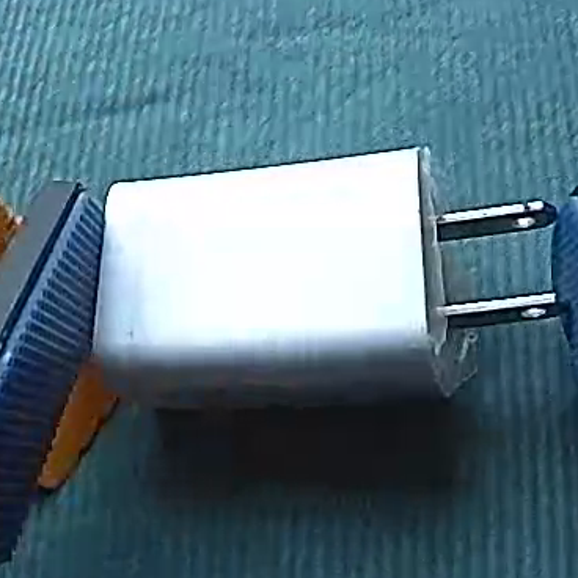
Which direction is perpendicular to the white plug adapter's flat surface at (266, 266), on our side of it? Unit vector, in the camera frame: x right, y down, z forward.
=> (-0.24, -0.27, -0.93)
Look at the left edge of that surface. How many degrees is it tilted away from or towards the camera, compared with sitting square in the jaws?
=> Away by 12 degrees.
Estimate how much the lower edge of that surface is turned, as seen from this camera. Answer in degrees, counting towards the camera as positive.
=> 18
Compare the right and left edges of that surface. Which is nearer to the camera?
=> Right.
